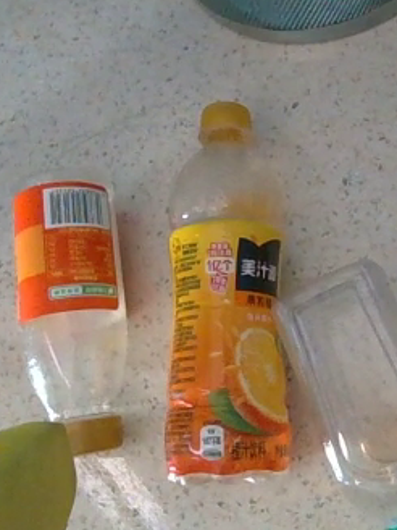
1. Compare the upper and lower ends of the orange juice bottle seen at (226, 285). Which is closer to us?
lower
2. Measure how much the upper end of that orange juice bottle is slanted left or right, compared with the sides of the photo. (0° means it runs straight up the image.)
1 deg left
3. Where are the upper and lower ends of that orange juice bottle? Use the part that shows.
(224, 102) and (229, 479)
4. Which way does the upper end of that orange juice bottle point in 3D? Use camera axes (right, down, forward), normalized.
(0.00, -0.94, 0.34)
